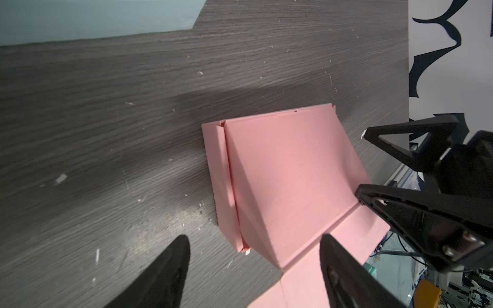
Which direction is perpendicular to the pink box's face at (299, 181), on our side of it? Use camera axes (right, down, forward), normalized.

(0.42, -0.35, -0.84)

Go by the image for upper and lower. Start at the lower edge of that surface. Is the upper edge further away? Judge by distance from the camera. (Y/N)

Y

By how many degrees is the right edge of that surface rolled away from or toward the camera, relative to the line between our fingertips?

Away by 26 degrees.

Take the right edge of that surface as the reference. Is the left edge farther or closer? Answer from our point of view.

Closer.

